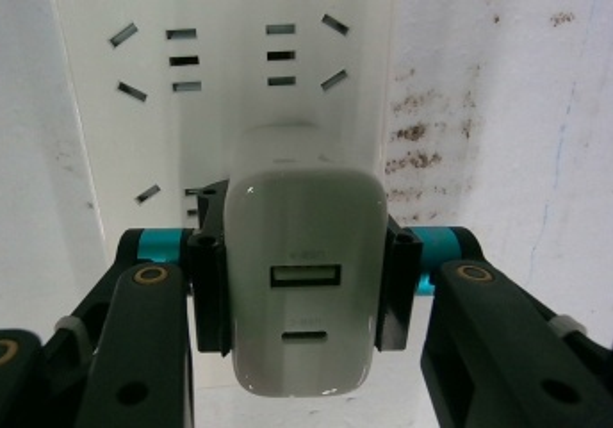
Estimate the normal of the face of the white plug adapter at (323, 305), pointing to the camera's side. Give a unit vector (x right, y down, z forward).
x=0.16, y=0.33, z=-0.93
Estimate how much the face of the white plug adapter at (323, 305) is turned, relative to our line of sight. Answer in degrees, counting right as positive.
13
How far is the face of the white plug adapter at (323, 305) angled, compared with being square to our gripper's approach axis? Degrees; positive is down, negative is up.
1
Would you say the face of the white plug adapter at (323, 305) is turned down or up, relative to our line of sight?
Down.
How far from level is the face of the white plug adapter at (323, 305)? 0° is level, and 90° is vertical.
4 degrees.
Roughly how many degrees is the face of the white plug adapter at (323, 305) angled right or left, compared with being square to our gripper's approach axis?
1 degree right.
